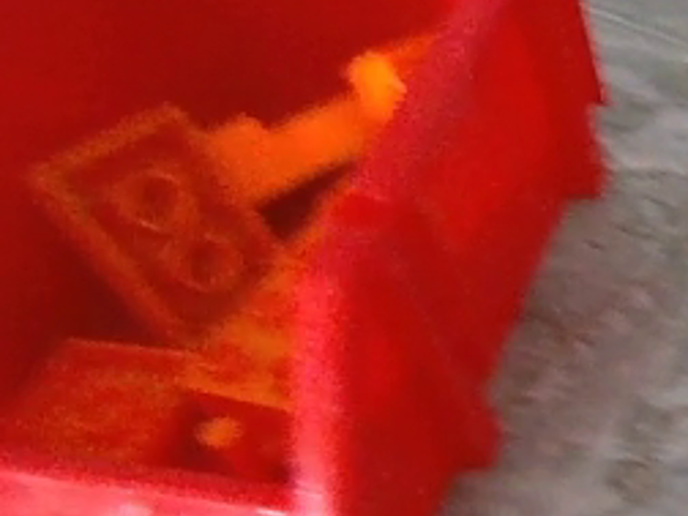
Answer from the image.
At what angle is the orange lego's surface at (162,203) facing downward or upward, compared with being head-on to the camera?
6° upward
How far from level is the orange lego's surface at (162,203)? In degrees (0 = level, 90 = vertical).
59°
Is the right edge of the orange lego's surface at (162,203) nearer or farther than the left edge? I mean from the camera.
farther
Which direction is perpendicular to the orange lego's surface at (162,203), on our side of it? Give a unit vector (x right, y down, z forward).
x=0.37, y=-0.07, z=-0.93
